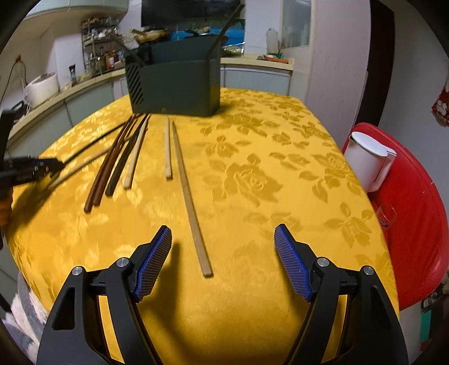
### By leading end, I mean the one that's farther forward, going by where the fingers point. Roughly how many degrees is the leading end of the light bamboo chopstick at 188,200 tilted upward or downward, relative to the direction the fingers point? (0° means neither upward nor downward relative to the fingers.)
28° upward

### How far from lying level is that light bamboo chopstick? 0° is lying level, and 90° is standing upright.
1°

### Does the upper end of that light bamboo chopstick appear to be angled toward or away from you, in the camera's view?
away from me

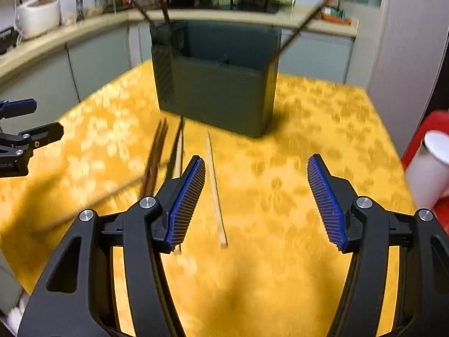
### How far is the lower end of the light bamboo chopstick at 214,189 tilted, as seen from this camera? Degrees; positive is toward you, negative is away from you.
42

